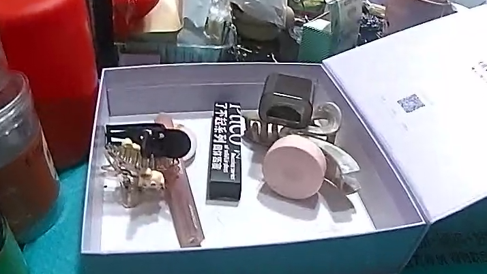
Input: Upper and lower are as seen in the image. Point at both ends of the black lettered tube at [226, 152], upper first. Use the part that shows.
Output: [227, 101] and [224, 203]
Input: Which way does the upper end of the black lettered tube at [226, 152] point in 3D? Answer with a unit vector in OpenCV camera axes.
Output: [-0.02, -0.63, 0.78]
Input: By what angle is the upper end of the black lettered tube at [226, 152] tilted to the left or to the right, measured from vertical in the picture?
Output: Right by 1 degree.
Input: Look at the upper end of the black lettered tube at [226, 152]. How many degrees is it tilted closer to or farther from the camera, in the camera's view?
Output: Farther by 50 degrees.
